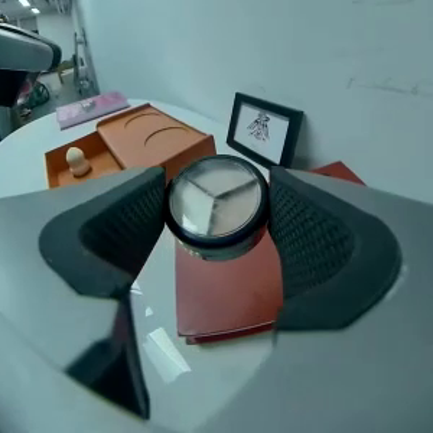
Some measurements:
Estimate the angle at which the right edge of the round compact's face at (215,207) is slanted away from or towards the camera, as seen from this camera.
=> Towards the camera by 2 deg.
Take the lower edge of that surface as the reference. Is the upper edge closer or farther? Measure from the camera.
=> Farther.
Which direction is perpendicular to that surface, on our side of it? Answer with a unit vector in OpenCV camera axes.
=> x=-0.04, y=-0.24, z=-0.97
